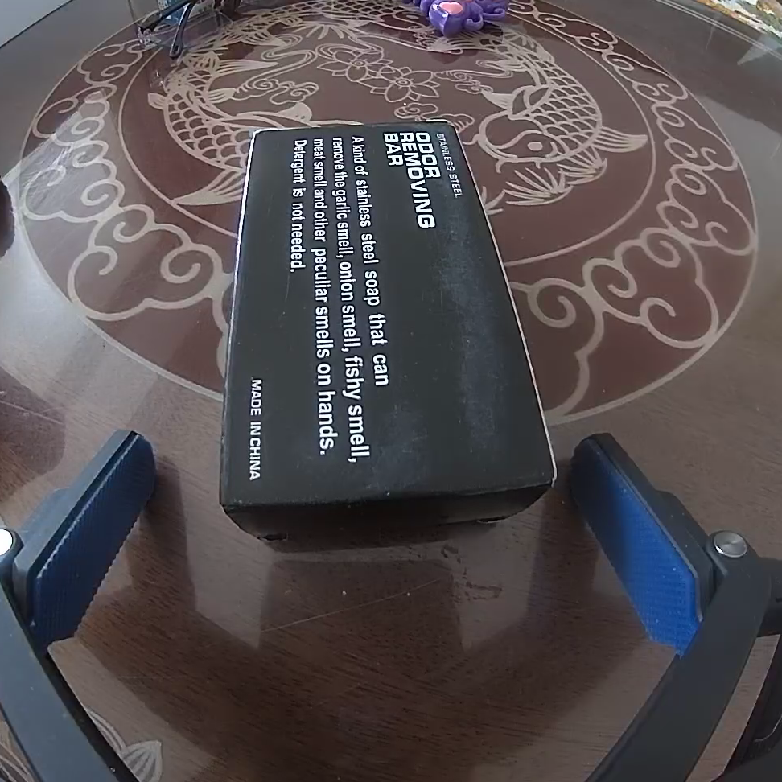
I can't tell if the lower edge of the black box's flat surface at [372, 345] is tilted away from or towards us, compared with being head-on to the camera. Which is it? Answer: towards us
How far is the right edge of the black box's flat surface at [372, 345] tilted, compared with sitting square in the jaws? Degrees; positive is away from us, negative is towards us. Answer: -1
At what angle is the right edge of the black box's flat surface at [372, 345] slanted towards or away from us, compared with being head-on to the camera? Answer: 1 degree away from us
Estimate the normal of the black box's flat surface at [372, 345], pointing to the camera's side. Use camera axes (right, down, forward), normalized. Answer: (0.05, -0.41, -0.91)
